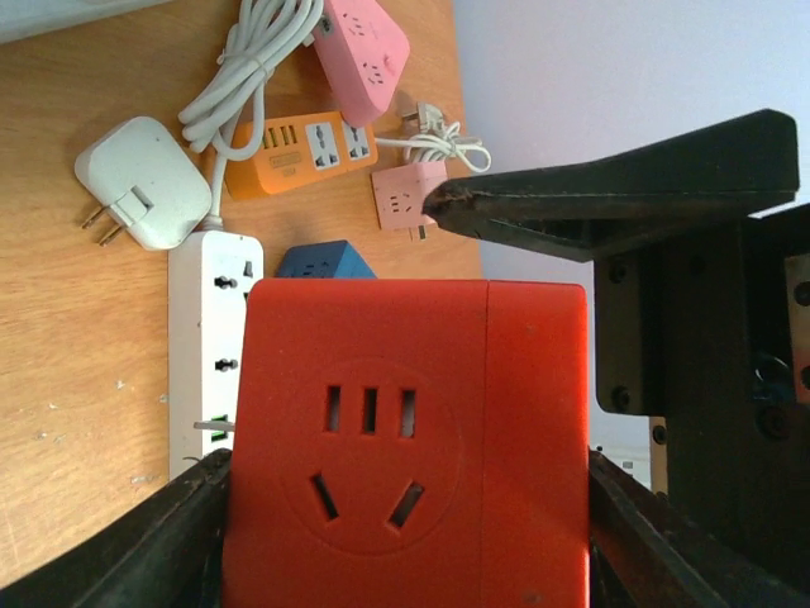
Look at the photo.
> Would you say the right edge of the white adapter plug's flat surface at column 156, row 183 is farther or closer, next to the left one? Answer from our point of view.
farther
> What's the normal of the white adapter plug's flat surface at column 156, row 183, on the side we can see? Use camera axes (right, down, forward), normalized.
[0.85, -0.03, -0.53]
